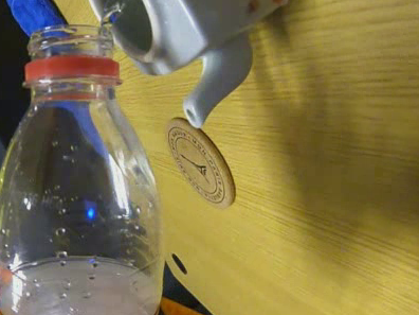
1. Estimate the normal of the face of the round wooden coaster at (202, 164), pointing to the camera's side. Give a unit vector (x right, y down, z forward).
[-0.77, 0.49, -0.41]
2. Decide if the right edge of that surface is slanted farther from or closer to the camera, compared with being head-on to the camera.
Closer to the camera
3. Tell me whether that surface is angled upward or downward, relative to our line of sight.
Downward
